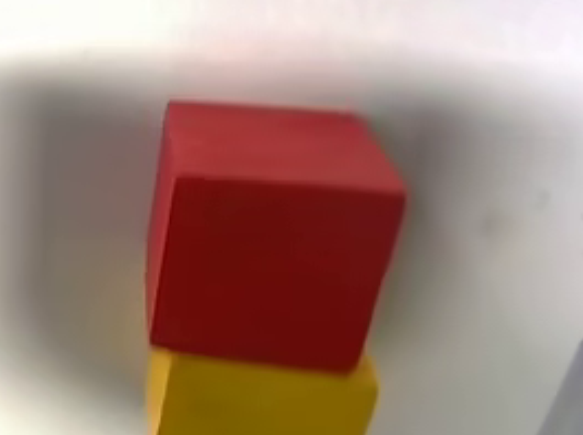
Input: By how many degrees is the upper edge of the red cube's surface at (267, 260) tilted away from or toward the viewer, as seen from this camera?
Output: 29 deg toward the viewer
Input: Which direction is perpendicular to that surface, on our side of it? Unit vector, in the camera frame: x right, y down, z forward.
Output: (0.14, 0.44, -0.88)
